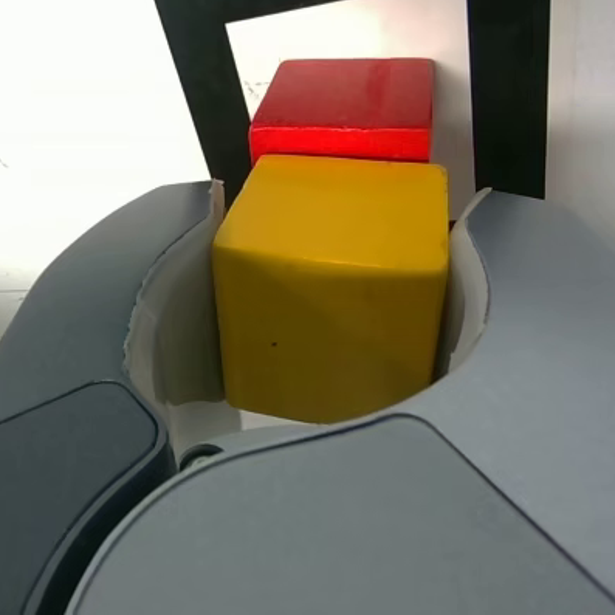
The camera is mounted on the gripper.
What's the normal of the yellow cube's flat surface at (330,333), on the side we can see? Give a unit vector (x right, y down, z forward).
x=-0.17, y=0.54, z=-0.83
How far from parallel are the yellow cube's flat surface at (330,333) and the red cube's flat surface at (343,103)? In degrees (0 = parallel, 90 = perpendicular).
79°
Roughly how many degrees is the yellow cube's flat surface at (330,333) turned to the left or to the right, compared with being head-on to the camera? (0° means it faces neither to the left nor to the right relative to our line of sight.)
10° left
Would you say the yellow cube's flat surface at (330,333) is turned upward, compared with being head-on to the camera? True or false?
False
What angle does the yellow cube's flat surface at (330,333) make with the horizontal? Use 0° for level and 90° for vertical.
10°
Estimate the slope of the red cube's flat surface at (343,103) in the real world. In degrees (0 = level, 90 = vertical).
89°
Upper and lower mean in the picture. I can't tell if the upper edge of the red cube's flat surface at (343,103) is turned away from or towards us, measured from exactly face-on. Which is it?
Away
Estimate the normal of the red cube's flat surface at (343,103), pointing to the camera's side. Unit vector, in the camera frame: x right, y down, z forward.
x=-0.03, y=-0.72, z=-0.69
